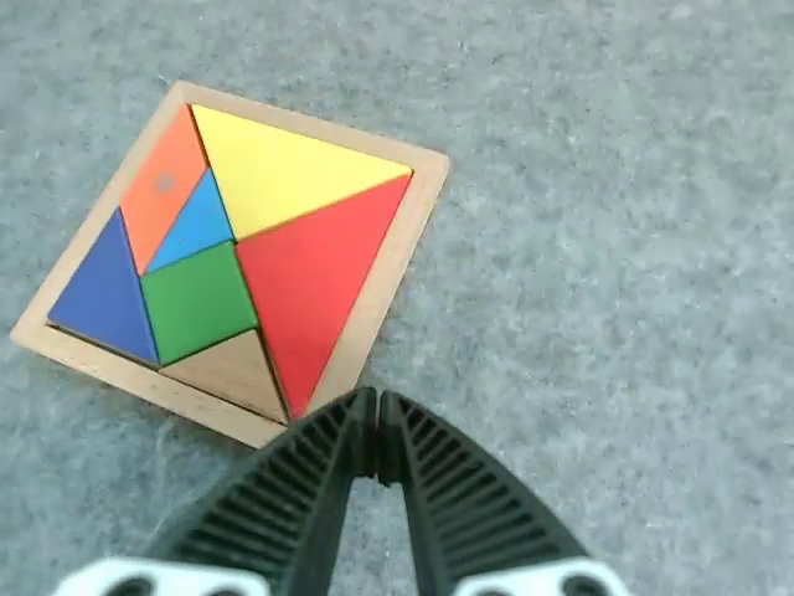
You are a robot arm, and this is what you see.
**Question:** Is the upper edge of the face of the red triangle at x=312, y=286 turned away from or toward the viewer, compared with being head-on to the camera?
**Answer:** away

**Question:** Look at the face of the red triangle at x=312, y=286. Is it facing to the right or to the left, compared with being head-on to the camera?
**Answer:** left

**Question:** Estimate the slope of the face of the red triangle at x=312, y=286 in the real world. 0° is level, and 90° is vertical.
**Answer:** 1°

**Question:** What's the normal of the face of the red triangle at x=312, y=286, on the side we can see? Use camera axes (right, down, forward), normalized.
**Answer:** [-0.10, -0.36, -0.93]

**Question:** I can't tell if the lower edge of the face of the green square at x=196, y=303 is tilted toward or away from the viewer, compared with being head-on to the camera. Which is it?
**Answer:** toward

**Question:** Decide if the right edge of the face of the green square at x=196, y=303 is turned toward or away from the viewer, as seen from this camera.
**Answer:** toward

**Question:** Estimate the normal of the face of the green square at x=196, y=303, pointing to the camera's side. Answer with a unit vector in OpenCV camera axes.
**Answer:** [-0.12, -0.35, -0.93]

